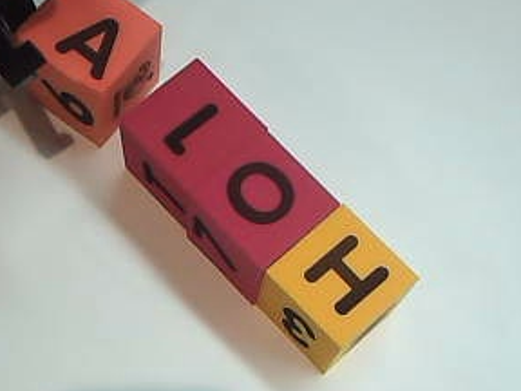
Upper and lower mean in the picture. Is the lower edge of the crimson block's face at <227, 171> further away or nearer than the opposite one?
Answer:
Nearer.
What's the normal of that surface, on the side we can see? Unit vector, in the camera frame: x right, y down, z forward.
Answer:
x=0.06, y=-0.41, z=-0.91
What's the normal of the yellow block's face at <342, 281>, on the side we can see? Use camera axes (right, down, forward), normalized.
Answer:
x=0.09, y=-0.40, z=-0.91
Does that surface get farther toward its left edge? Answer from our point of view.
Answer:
No.
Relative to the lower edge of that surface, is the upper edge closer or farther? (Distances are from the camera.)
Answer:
Farther.
